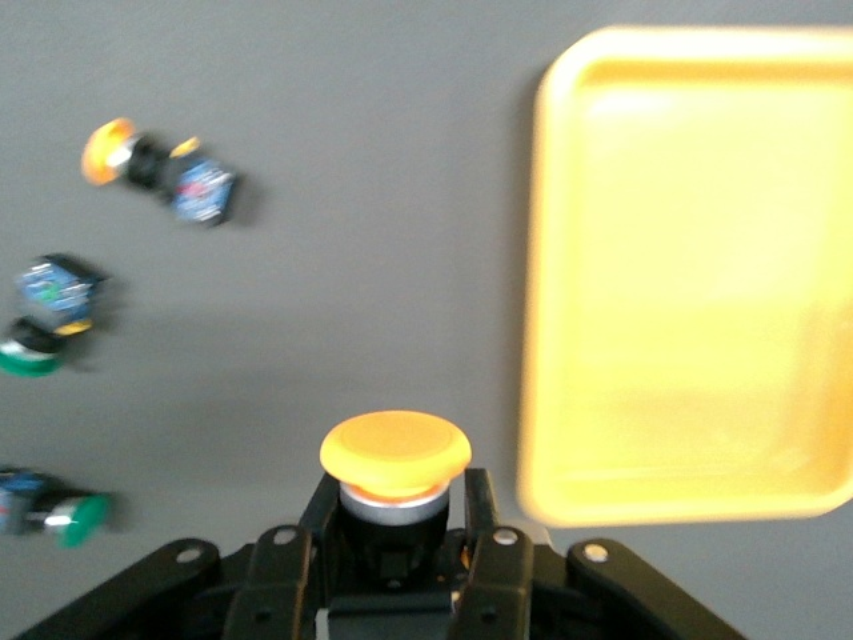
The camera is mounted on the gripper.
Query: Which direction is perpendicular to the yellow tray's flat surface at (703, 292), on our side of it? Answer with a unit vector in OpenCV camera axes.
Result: [0.04, 0.28, -0.96]
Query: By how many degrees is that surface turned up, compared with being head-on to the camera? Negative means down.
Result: -16
